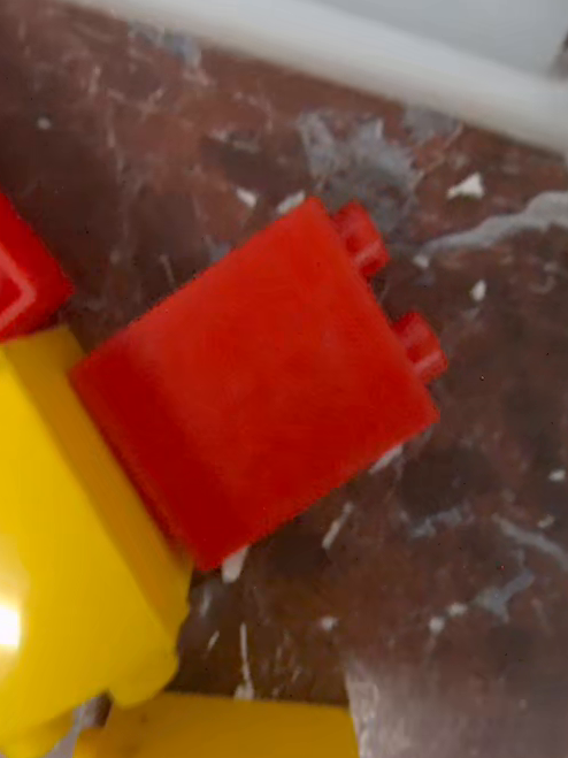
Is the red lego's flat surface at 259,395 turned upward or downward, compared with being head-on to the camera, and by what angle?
9 degrees downward.
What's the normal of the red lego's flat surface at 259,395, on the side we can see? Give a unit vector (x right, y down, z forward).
x=0.02, y=0.15, z=-0.99
